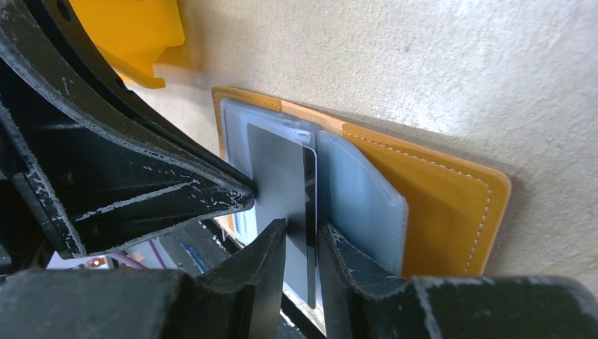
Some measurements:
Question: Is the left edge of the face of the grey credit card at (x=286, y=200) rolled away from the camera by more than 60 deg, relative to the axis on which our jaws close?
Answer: no

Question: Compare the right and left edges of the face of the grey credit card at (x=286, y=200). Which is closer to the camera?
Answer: right

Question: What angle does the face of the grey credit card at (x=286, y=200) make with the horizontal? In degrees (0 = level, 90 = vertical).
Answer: 4 deg

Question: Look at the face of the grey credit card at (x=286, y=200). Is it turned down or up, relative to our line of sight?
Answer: down

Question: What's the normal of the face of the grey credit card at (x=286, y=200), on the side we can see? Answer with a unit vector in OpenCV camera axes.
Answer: (-0.77, 0.25, -0.58)

